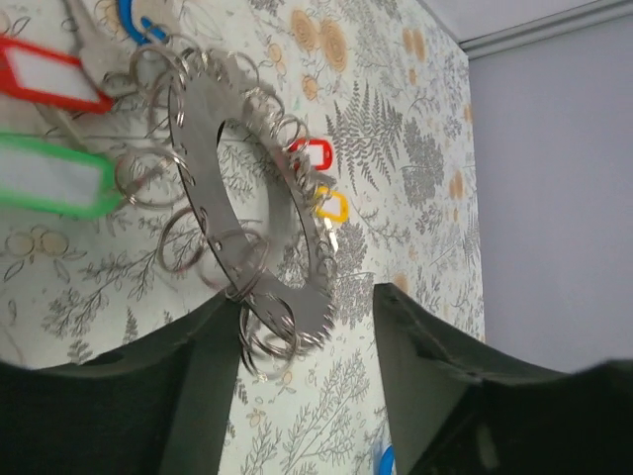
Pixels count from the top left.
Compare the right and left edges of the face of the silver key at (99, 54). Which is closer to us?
The left edge.
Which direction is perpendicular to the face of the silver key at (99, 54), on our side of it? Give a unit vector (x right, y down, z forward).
(0.81, -0.06, -0.58)
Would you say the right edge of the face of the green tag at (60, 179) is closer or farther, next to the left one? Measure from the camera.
Farther.
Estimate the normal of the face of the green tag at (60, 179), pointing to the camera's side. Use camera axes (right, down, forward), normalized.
(0.82, -0.04, -0.57)
